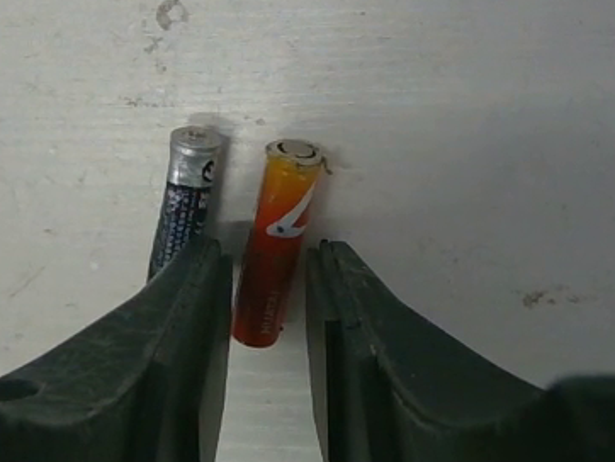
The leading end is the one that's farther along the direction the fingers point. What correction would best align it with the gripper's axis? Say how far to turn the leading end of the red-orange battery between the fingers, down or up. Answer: turn it down by 63°
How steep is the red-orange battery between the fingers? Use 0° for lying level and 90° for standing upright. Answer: 1°
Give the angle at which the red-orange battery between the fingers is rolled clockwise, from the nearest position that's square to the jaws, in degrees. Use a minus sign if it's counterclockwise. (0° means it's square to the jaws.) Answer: 14
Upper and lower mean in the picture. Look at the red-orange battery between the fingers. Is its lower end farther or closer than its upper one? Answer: farther
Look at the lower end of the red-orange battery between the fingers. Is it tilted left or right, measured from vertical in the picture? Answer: left
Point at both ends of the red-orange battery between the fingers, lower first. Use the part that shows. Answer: (x=249, y=345) and (x=299, y=140)
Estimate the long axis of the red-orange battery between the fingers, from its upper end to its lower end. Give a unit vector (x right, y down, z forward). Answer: x=-0.23, y=0.86, z=0.46
